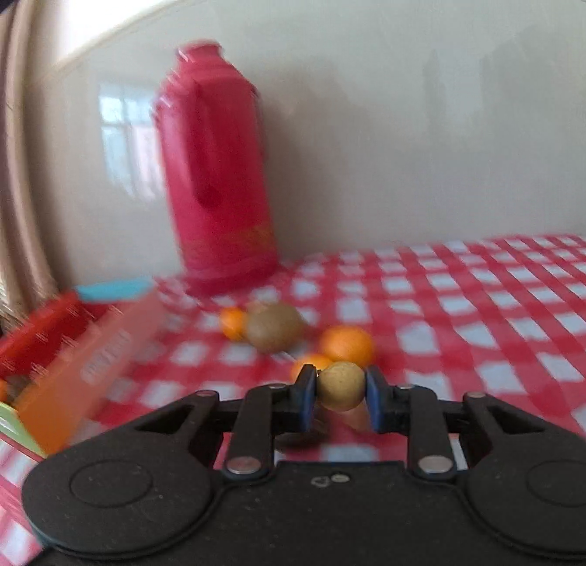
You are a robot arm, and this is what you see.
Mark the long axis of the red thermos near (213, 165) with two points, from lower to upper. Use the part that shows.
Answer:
(232, 292) and (207, 40)
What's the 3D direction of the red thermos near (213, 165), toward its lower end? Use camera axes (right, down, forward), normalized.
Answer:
(0.11, 0.92, 0.37)
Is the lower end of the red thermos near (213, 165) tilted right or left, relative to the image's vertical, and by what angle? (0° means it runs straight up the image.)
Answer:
6 degrees right.
